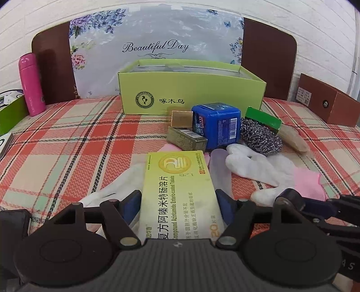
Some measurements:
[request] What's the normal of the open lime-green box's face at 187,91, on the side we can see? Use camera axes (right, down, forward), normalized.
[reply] x=-0.01, y=0.63, z=-0.77
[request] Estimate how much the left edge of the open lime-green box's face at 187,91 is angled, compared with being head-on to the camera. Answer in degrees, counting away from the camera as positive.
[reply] -2
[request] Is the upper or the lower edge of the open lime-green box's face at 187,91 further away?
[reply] The lower edge
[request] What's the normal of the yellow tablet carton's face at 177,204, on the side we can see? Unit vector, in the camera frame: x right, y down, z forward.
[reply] x=0.15, y=-0.77, z=-0.62
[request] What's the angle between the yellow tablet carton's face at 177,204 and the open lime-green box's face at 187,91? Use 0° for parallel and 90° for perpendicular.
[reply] 90 degrees
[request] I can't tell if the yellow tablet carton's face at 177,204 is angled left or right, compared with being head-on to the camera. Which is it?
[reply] Right
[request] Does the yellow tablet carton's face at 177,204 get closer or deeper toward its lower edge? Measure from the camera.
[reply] Closer
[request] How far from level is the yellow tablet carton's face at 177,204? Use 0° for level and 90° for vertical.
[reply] 6 degrees
